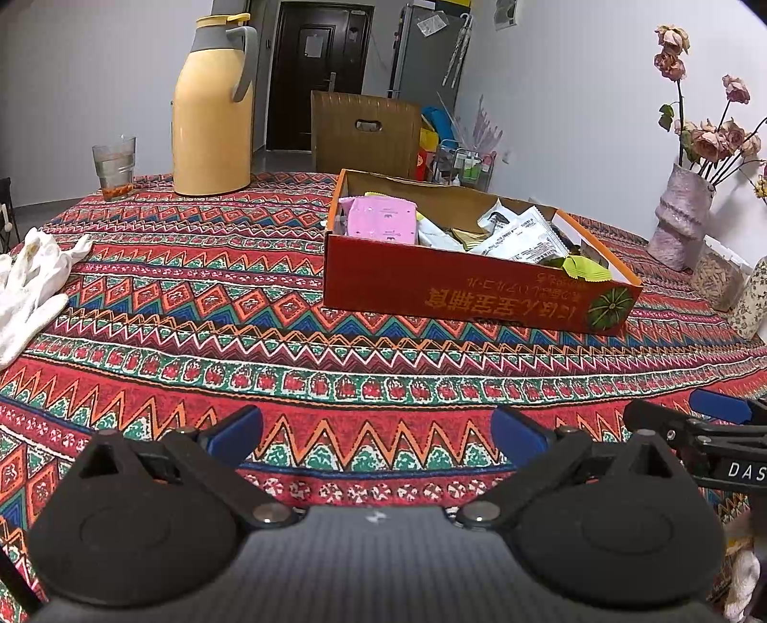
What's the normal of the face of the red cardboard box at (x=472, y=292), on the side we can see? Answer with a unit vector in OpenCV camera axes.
(0.03, 0.64, -0.77)
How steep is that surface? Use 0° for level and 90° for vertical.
86°
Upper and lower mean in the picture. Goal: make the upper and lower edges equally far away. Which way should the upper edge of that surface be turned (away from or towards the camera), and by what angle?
Turn it 38° away from the camera
